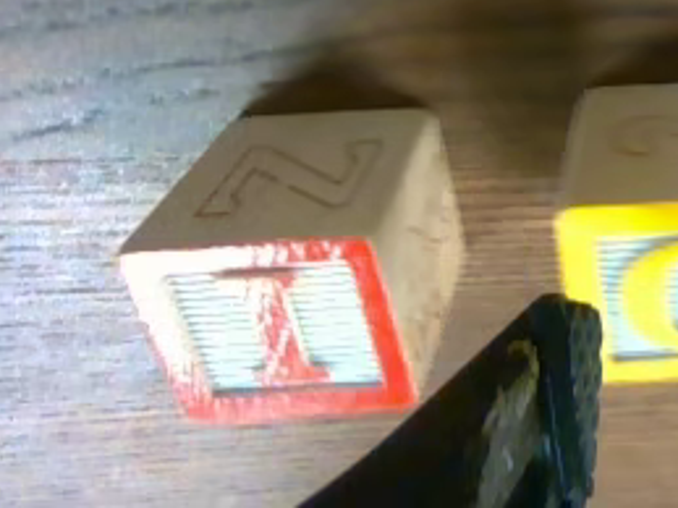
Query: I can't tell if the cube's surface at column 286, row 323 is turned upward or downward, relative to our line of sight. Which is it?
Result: down
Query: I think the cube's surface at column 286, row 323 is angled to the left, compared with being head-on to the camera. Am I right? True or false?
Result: true
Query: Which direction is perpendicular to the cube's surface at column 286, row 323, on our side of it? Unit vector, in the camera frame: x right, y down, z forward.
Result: x=-0.32, y=0.62, z=-0.72
